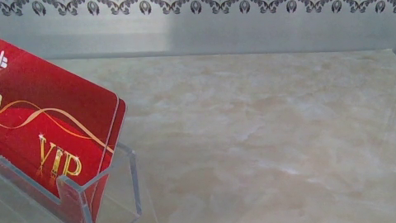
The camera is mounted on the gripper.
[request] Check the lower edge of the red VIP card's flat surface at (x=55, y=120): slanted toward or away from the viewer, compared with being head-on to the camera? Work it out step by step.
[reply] Normal (right, down, forward): (-0.57, -0.19, -0.80)
Result: toward
